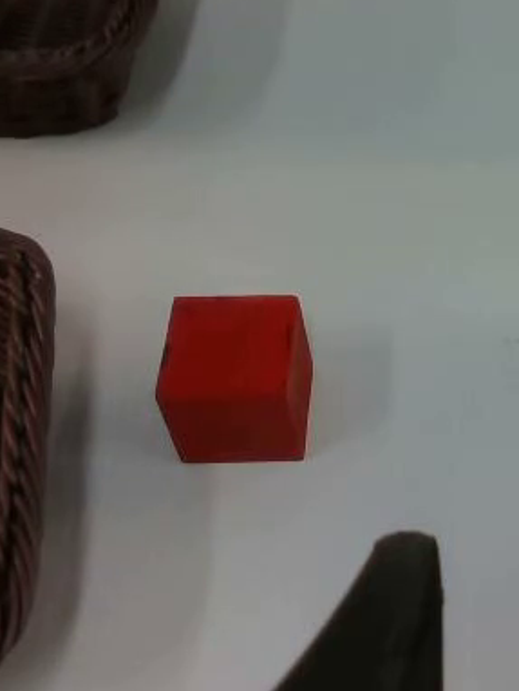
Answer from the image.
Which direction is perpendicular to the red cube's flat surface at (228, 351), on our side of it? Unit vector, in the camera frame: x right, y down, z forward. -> x=-0.15, y=-0.60, z=-0.79
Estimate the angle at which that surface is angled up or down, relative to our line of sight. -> 37 degrees up.
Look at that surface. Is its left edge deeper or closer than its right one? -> Deeper.
